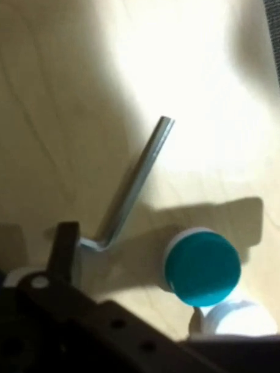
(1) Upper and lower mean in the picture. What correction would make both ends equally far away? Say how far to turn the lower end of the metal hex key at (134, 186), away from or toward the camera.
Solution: Turn it toward the camera by 6 degrees
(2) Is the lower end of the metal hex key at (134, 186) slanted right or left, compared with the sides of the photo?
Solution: Left
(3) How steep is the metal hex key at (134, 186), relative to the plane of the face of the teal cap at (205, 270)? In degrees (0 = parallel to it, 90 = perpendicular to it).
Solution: 0 degrees
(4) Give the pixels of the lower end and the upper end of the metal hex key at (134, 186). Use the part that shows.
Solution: (99, 255) and (169, 117)
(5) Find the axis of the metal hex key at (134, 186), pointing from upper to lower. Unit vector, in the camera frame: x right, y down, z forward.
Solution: (-0.45, 0.89, 0.10)
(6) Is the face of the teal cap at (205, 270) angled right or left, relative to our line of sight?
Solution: Right
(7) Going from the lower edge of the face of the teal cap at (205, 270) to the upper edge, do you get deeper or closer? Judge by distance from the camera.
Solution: Closer
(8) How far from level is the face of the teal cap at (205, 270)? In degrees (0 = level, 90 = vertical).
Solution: 8 degrees
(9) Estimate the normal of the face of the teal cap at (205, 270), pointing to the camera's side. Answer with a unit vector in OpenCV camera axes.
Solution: (0.13, 0.19, -0.97)
